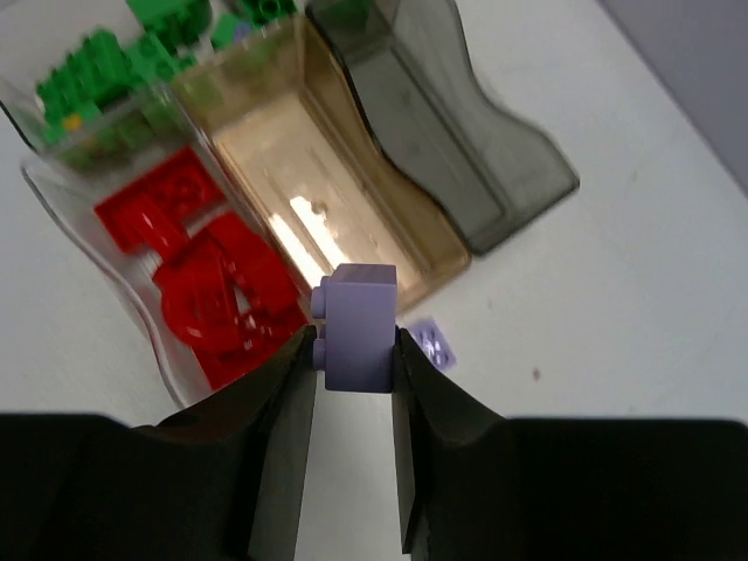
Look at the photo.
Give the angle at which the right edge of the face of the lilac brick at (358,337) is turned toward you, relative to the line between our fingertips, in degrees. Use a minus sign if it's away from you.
0
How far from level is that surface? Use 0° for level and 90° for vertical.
17 degrees
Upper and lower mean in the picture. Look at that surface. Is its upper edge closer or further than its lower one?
closer
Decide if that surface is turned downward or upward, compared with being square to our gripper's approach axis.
up
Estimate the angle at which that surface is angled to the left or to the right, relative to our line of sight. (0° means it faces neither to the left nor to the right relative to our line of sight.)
left by 2 degrees
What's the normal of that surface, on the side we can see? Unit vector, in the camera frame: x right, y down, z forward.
x=-0.01, y=0.15, z=-0.99
